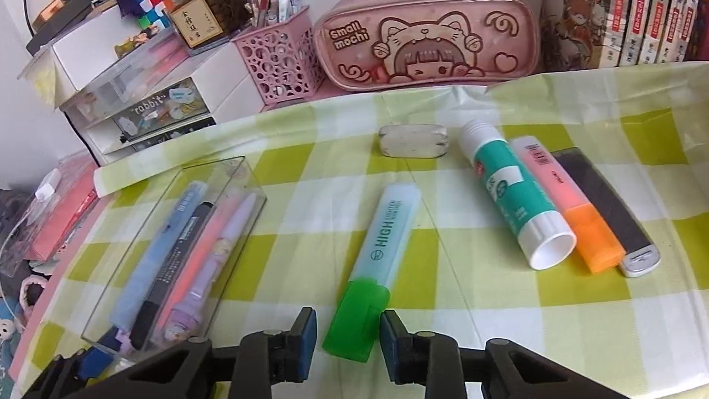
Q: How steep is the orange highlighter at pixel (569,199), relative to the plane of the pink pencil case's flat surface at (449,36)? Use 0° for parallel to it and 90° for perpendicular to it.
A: 76 degrees.
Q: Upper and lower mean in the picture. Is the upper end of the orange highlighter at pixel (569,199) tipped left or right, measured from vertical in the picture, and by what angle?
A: 34 degrees left.
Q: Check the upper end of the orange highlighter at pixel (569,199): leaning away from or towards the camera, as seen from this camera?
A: Away.
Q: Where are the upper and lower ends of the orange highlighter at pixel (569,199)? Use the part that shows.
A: (519,133) and (612,269)
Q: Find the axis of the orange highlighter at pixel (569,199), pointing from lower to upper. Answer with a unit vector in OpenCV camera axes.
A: (-0.12, -0.67, 0.73)
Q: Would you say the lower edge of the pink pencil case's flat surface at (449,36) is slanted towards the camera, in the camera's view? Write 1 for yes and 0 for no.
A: 0
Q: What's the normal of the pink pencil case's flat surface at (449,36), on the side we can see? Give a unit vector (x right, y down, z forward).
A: (-0.12, 0.65, -0.75)
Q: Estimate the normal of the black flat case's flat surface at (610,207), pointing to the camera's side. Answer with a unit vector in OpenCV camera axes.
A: (-0.26, -0.72, -0.65)
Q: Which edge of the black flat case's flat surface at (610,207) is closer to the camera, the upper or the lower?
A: Lower.
